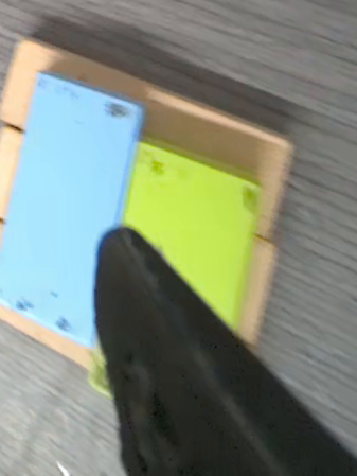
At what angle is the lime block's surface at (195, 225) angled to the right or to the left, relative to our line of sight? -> to the left by 1 degree
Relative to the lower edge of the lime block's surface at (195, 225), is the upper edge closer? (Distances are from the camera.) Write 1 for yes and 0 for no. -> 1
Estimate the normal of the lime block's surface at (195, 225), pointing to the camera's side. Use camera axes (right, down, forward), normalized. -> x=-0.04, y=0.22, z=-0.97
